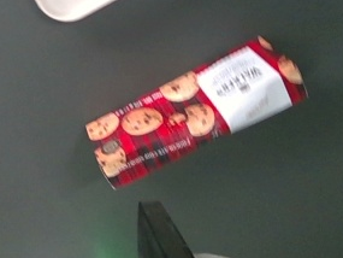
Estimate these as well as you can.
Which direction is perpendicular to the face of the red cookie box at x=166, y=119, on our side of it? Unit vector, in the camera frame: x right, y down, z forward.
[-0.26, -0.58, -0.77]

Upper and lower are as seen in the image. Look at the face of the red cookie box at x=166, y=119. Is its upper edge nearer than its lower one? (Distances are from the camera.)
no

